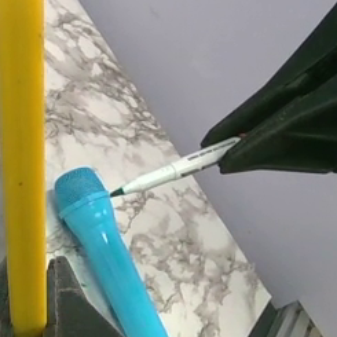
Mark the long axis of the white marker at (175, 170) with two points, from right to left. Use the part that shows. (241, 142) and (111, 197)
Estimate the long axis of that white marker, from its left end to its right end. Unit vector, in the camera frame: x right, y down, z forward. (0.84, -0.35, 0.41)
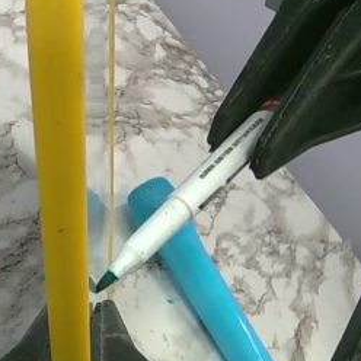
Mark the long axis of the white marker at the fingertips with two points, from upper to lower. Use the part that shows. (276, 110) and (96, 291)
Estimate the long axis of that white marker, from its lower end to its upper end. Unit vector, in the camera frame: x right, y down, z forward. (0.64, -0.64, 0.42)
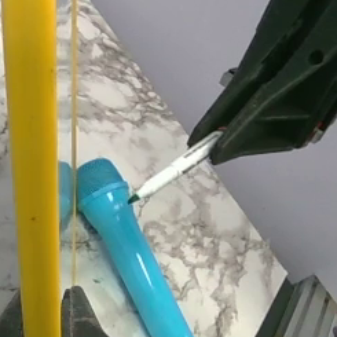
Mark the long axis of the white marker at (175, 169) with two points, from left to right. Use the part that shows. (129, 203) and (223, 134)
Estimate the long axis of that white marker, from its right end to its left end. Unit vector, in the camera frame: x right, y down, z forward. (-0.67, 0.49, -0.56)
